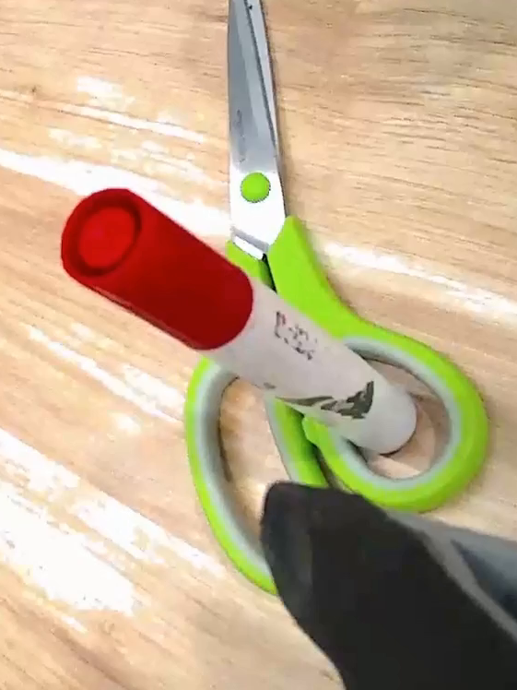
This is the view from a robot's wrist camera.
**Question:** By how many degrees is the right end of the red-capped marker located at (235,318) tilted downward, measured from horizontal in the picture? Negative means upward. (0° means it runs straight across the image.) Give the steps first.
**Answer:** Ends: right (408,439); left (74,208)
Result: 35

